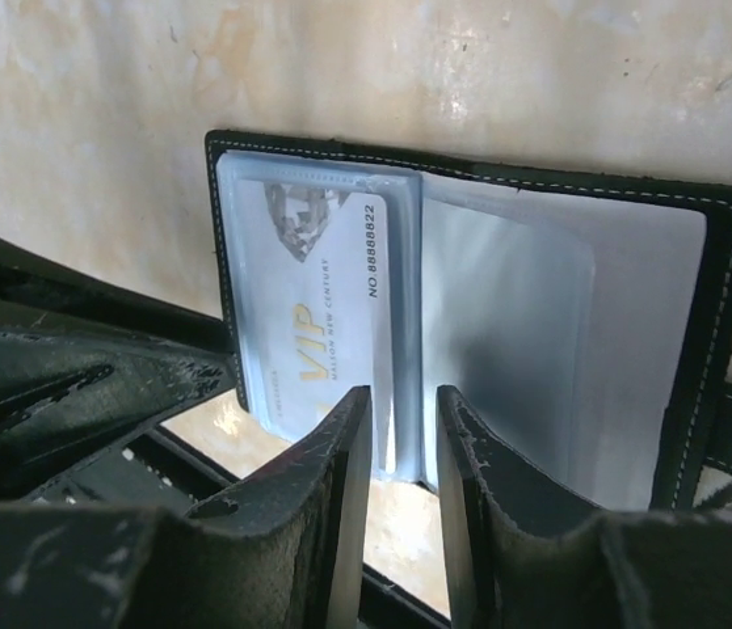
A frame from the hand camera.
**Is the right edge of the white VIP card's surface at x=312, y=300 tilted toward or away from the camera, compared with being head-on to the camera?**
Toward

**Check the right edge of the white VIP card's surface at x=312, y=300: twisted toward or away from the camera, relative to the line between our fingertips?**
Toward

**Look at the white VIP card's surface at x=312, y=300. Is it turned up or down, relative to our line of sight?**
Down

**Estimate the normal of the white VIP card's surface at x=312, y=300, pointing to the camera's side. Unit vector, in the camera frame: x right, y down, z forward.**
(-0.61, 0.32, -0.72)

